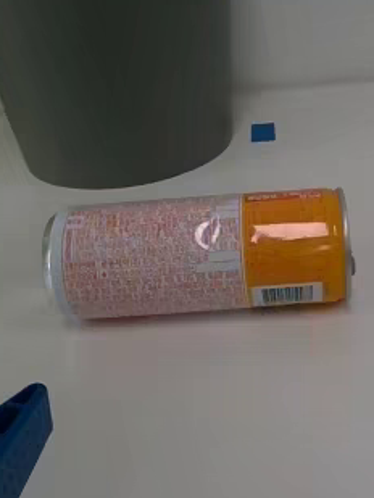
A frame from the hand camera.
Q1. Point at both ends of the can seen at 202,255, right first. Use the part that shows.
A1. 352,244 and 43,267

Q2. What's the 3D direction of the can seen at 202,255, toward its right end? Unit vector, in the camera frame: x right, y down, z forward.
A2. (0.99, -0.07, -0.14)

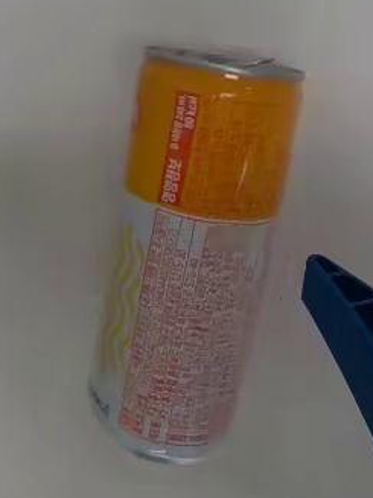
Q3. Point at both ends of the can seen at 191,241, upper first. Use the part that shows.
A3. 230,47 and 147,458

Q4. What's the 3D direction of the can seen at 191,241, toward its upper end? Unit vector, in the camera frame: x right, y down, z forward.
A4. (0.20, -0.91, -0.36)

